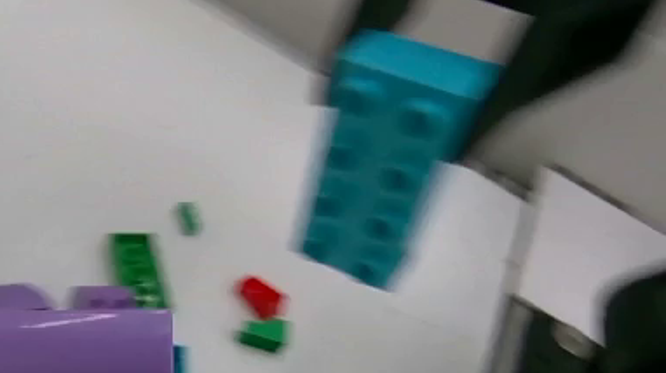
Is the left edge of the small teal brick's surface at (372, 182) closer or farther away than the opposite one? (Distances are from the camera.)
farther away
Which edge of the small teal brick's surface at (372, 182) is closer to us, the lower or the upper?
upper
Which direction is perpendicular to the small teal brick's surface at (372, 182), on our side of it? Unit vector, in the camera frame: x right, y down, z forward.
(-0.32, 0.52, -0.79)
